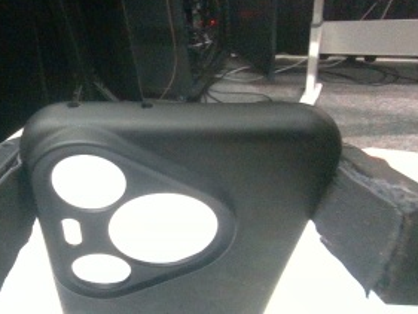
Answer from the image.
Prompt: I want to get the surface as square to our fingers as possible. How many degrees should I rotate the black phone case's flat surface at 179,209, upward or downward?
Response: Turn it 9° up.

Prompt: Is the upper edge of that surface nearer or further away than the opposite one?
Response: Nearer.

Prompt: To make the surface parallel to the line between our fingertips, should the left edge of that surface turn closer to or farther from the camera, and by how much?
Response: Turn it 1° closer to the camera.

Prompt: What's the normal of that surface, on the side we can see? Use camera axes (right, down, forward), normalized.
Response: [0.17, 0.51, -0.84]

